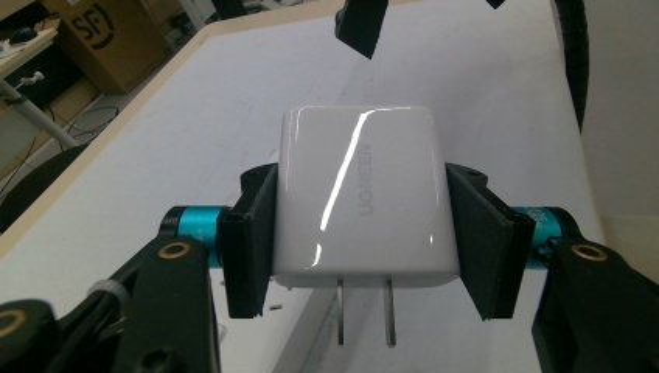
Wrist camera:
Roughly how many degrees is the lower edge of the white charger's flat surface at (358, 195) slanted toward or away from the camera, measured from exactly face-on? Toward by 24°
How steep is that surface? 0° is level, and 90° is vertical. 21°
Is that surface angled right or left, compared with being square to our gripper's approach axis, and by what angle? Left by 3°
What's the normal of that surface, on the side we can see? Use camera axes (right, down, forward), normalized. [-0.04, -0.42, -0.91]
